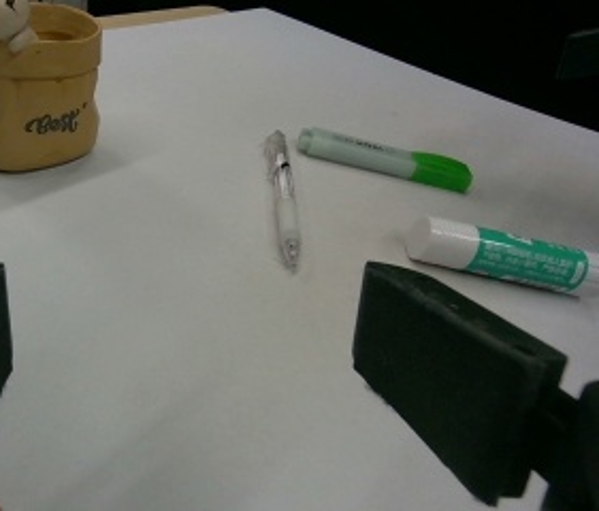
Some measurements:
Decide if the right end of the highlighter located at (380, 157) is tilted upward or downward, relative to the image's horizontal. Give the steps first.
Ends: right (472, 179); left (298, 139)
Result: down
